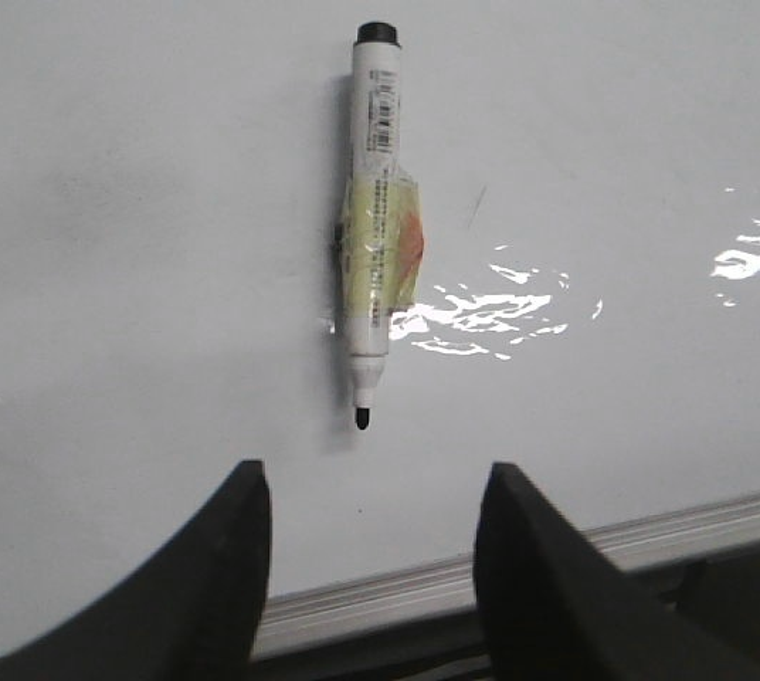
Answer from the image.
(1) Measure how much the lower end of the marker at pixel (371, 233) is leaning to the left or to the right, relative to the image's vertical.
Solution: 2° left.
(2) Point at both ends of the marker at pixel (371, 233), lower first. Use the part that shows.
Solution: (364, 429) and (378, 23)
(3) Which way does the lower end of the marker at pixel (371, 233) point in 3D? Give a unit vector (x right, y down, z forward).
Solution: (-0.04, 1.00, 0.07)
